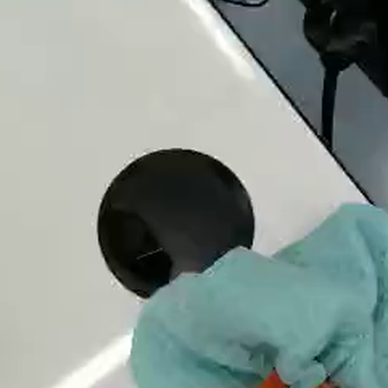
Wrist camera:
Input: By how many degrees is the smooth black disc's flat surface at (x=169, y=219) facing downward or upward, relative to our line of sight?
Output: up by 17°
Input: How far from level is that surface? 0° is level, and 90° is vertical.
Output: 1°
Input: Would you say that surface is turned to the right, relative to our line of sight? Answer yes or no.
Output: no
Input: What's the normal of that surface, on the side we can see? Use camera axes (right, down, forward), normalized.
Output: [-0.24, -0.34, -0.91]
